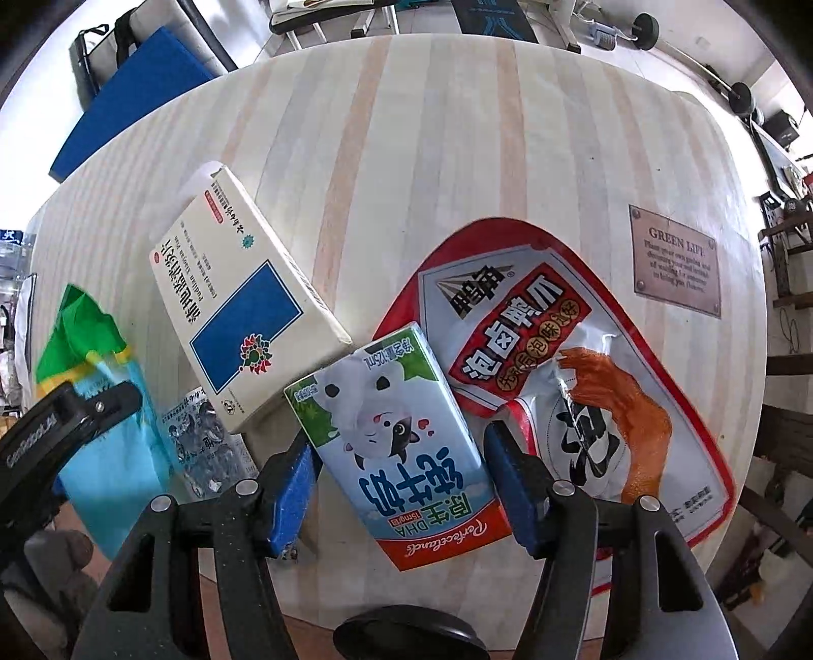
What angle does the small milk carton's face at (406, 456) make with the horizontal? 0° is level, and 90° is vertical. 4 degrees.
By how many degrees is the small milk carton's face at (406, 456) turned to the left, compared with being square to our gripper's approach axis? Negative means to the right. 4
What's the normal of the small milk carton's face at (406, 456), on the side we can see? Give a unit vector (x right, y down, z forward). (-0.05, -0.07, -1.00)
